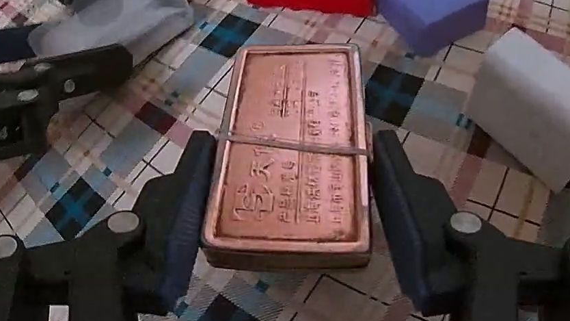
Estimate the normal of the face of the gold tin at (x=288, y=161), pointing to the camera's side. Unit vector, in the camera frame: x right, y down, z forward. (-0.09, -0.51, -0.85)
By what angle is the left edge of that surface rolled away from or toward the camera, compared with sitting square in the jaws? Away from the camera by 5 deg.
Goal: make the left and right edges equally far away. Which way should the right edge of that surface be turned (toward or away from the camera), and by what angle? Turn it away from the camera by 6 deg.
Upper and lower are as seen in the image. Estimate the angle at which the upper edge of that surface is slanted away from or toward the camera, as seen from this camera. Away from the camera by 31 deg.
